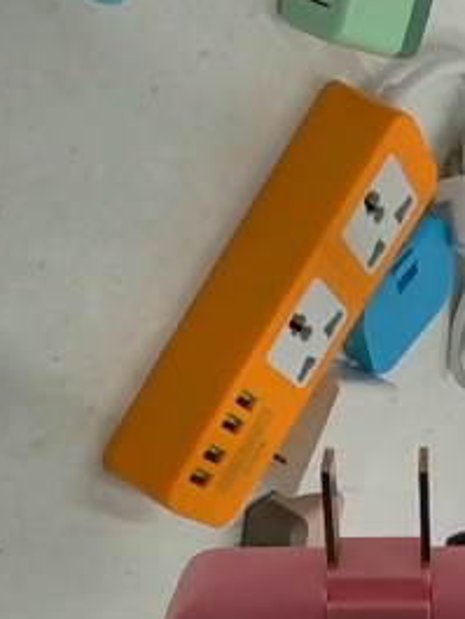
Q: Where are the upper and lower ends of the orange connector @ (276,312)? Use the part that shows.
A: (400,108) and (160,503)
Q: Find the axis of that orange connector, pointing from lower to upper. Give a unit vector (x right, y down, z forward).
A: x=0.53, y=-0.84, z=0.12
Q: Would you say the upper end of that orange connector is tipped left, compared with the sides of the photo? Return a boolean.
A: false
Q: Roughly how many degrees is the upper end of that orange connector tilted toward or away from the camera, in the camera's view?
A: 8° away
